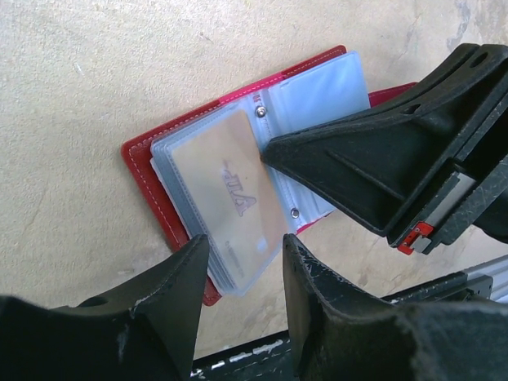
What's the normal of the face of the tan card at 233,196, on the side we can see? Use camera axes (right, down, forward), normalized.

(0.72, 0.04, -0.69)

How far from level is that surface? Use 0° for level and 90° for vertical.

14°

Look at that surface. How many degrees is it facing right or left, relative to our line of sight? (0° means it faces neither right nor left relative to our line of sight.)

right by 43°

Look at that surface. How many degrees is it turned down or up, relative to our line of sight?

down by 4°

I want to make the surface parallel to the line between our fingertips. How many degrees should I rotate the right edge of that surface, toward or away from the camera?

turn it toward the camera by 47°

